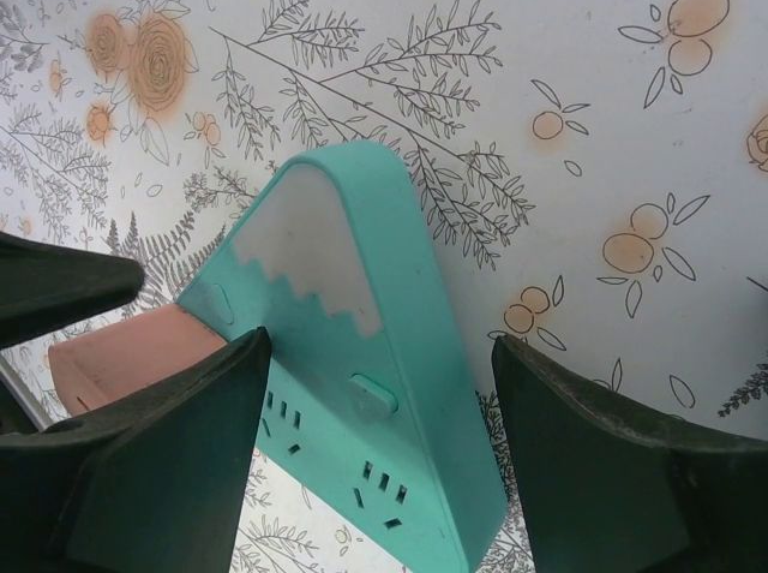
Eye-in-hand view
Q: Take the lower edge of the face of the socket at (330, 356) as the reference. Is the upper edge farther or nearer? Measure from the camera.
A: nearer
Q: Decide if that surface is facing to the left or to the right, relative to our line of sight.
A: to the left
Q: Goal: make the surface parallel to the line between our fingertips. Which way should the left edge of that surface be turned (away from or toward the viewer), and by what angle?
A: turn it toward the viewer by 32 degrees
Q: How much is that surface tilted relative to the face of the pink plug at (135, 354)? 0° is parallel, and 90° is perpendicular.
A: 90 degrees
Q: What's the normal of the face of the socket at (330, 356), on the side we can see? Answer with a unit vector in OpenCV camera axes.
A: (-0.54, 0.32, -0.78)
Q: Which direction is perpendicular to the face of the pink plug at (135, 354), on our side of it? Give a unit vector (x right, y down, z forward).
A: (0.23, -0.83, -0.51)
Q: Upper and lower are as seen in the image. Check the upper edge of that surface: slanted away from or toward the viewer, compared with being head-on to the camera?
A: away from the viewer
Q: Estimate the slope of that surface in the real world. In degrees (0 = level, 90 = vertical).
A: 79 degrees
